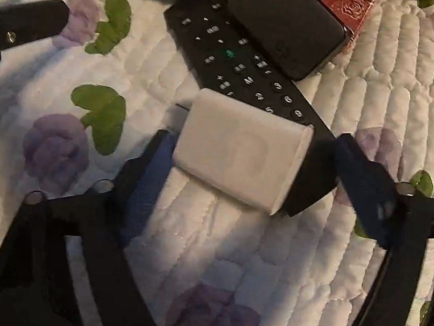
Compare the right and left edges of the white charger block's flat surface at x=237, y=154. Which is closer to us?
The right edge.
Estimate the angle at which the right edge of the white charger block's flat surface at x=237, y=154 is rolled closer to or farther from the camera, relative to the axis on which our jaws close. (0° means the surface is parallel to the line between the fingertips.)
18 degrees closer to the camera.
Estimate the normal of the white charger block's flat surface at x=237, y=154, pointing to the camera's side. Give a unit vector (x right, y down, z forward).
(-0.44, 0.05, -0.90)
